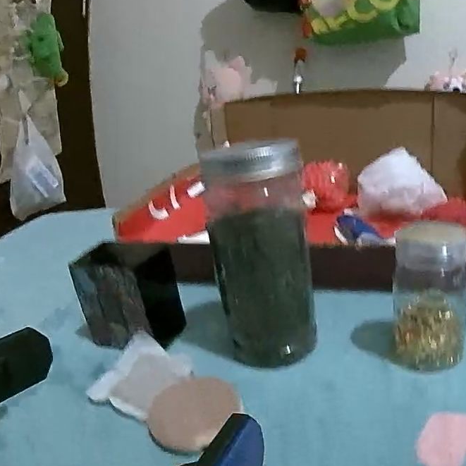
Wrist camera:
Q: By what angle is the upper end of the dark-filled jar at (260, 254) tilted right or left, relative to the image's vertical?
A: 7° left
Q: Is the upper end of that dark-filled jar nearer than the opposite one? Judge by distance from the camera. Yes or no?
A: Yes
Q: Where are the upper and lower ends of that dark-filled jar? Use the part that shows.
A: (249, 142) and (277, 366)
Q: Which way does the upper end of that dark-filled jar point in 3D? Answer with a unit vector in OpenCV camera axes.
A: [-0.14, -0.94, -0.31]
